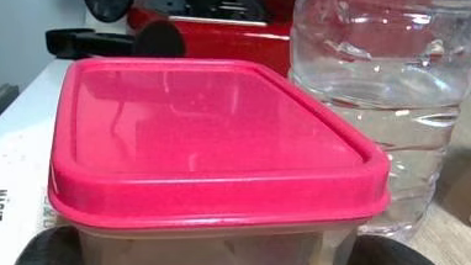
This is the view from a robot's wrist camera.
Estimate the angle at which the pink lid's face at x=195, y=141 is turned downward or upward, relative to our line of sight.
71° upward

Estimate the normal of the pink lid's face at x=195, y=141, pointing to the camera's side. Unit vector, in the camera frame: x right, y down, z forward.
(0.08, -0.95, -0.30)

